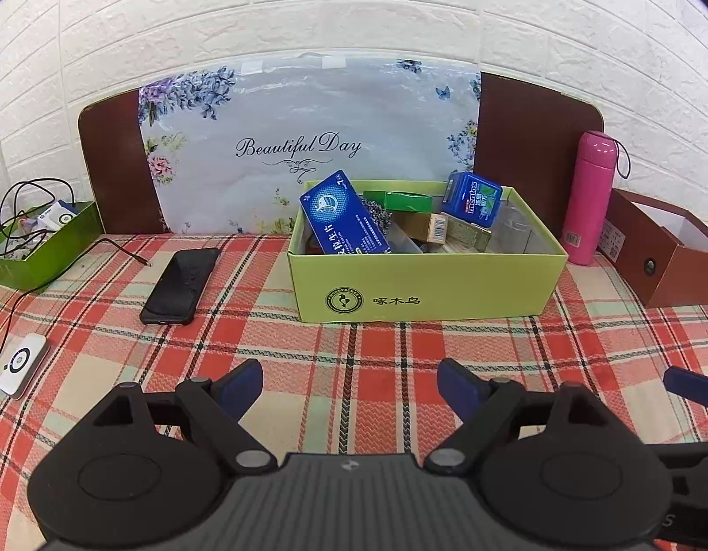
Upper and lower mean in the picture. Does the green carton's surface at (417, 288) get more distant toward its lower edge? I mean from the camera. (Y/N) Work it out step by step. Normal (right, down, forward): [0.02, 0.66, -0.75]
Result: Y
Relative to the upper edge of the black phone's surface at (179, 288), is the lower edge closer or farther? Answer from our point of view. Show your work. Normal (right, down, forward): [0.01, -0.79, -0.62]
Result: closer
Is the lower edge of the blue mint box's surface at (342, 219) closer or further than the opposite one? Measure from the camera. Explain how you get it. Normal (right, down, forward): [-0.34, -0.26, -0.90]
Result: closer
